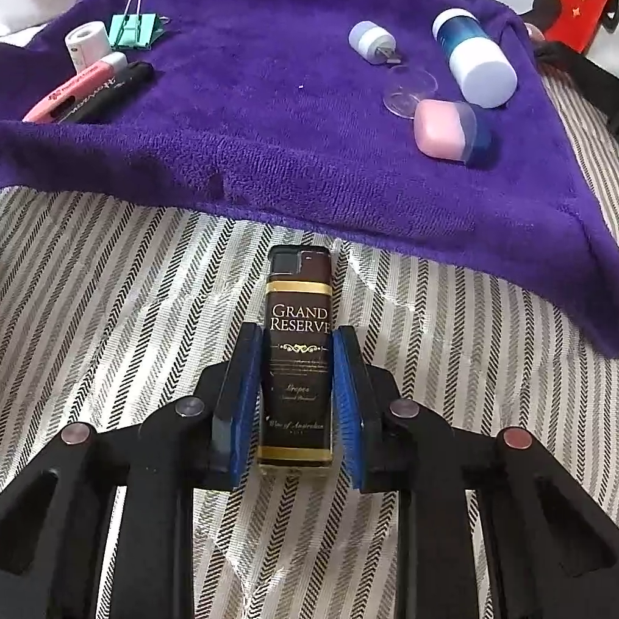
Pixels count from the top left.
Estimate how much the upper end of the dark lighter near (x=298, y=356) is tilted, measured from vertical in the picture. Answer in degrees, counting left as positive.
-1

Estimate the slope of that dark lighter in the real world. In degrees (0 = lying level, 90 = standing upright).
0°

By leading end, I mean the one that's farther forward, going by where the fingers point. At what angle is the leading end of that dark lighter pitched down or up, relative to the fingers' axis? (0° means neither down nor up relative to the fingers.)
up by 45°

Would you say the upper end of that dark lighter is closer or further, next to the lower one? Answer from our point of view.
further

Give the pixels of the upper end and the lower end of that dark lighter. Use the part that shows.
(x=300, y=244) and (x=296, y=467)

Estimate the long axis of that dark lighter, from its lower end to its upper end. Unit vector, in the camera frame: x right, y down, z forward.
[0.00, -0.94, 0.34]

